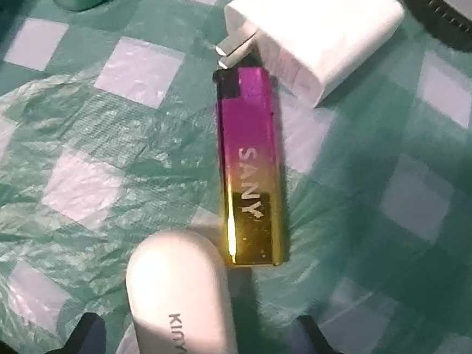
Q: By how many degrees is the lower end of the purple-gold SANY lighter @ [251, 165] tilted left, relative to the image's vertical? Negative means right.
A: -5
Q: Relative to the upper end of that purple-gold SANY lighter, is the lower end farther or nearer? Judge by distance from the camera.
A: nearer
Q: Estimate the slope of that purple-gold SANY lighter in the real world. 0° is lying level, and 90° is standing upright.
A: 1°
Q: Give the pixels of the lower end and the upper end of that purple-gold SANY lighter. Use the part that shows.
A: [258, 267] and [239, 64]
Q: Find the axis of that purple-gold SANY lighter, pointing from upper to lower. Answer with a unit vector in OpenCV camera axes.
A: x=0.08, y=0.99, z=-0.14
